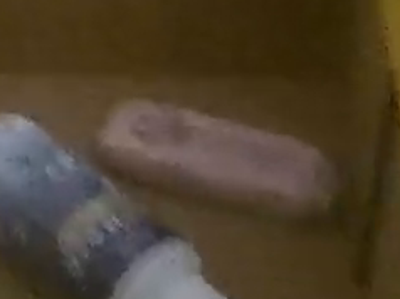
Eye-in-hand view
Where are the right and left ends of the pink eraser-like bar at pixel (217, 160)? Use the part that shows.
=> (340, 191) and (93, 129)
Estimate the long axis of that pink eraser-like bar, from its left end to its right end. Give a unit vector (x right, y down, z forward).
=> (0.93, 0.23, -0.29)
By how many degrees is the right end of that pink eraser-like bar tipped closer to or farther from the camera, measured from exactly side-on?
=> 16° closer
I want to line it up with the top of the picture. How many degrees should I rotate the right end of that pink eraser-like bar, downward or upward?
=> turn it 14° up
